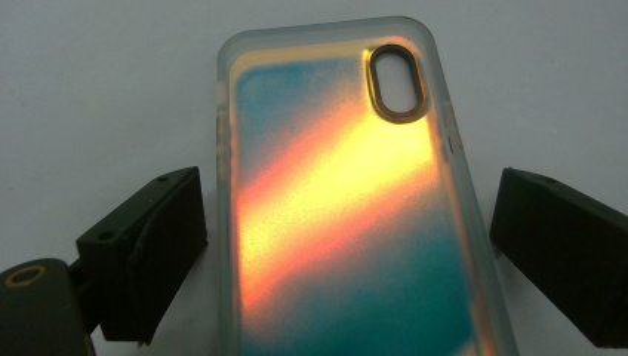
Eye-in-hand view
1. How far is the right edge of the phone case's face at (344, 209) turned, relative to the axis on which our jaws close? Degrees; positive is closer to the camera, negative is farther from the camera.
1
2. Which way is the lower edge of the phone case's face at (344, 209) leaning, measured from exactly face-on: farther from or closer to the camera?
Closer to the camera
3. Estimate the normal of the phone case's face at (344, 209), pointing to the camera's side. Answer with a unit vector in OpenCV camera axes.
[-0.01, -0.34, -0.94]
